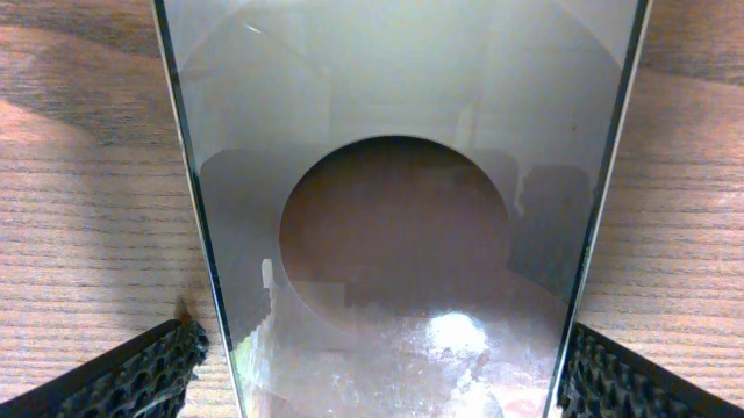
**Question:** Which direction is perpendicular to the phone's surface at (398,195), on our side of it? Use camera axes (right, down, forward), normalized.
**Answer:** x=-0.02, y=0.37, z=-0.93

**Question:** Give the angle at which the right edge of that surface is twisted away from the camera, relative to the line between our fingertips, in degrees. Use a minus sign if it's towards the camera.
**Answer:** 0

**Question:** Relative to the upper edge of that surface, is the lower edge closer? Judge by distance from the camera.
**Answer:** no

